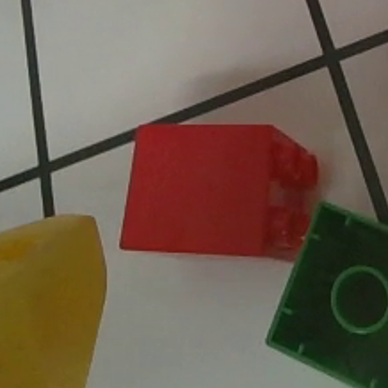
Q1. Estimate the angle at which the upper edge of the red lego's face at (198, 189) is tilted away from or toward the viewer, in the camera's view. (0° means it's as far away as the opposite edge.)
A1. away from the viewer by 9°

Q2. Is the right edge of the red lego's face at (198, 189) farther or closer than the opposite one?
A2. closer

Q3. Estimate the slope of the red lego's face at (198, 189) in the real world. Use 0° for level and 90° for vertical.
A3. 1°

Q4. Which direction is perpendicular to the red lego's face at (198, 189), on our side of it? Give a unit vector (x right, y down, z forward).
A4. x=-0.40, y=-0.14, z=-0.91

